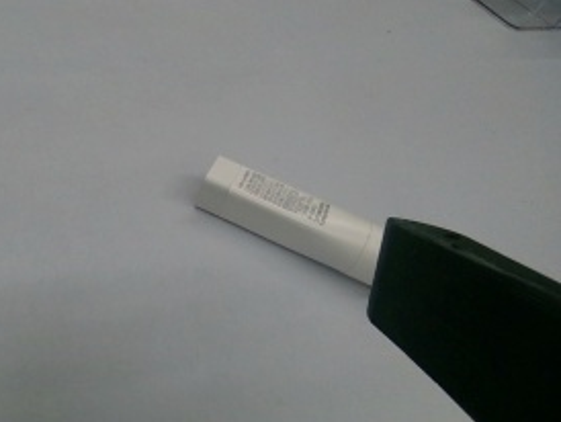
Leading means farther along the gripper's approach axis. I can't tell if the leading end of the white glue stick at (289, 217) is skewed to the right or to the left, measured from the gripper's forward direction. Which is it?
to the left

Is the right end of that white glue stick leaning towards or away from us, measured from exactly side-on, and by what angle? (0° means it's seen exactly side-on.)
away from us by 1 degree

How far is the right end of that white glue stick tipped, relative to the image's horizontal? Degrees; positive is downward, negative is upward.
26

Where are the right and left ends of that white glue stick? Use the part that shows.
(383, 262) and (205, 177)

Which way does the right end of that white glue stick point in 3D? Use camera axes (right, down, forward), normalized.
(0.89, 0.45, -0.01)

